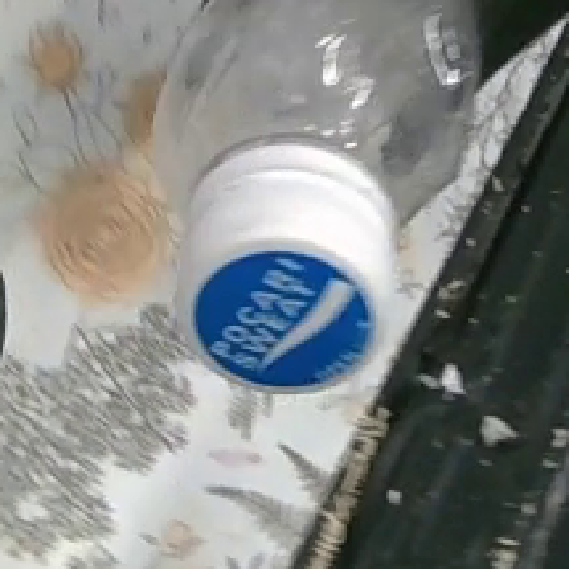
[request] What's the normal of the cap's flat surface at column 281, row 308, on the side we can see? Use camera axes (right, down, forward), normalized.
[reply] x=-0.08, y=0.61, z=-0.79
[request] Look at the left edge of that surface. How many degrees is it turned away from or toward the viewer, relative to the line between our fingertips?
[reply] Away by 3 degrees
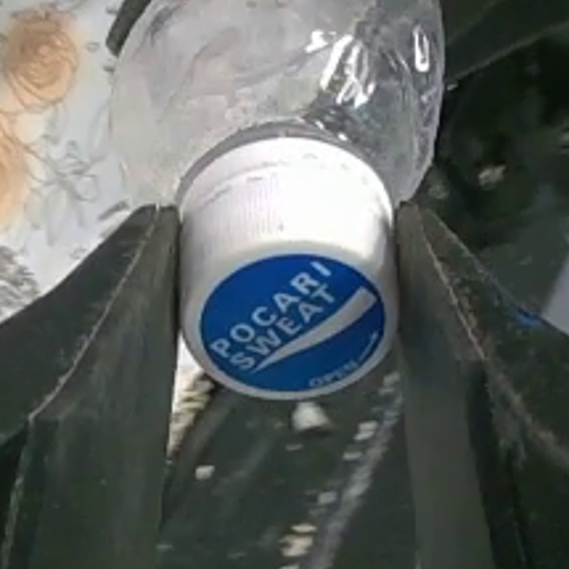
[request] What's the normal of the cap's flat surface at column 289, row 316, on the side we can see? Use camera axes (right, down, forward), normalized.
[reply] x=0.08, y=0.62, z=-0.78
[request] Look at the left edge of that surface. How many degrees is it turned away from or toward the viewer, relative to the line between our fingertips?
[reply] Toward by 6 degrees
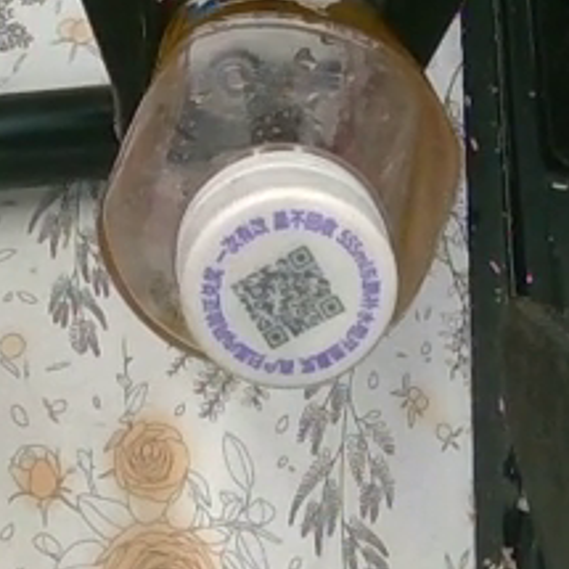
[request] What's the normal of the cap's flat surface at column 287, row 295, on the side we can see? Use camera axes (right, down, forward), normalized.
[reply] x=0.08, y=0.38, z=-0.92
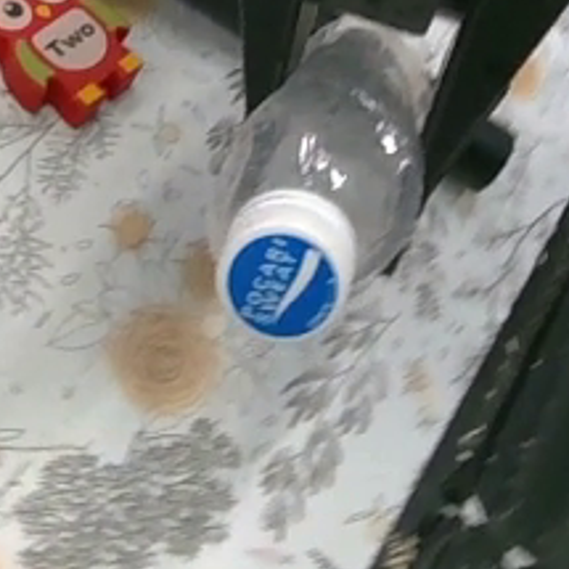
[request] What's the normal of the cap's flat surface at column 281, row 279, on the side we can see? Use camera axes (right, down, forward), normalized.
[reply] x=-0.13, y=0.37, z=-0.92
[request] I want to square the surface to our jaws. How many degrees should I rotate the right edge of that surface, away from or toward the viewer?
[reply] Turn it away from the viewer by 6 degrees
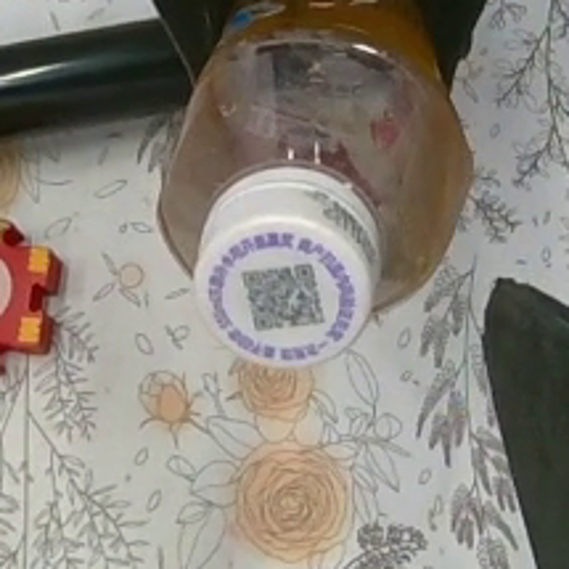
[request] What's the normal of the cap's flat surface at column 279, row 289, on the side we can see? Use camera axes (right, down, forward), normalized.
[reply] x=-0.10, y=0.50, z=-0.86
